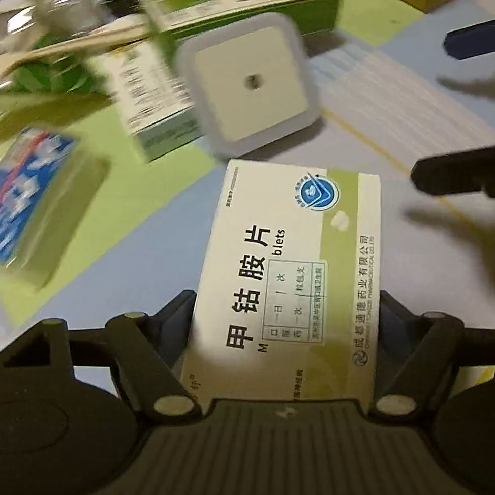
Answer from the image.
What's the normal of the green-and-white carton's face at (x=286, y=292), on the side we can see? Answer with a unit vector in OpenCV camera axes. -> (-0.07, -0.40, -0.91)
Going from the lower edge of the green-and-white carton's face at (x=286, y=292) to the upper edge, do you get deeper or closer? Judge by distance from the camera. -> Deeper
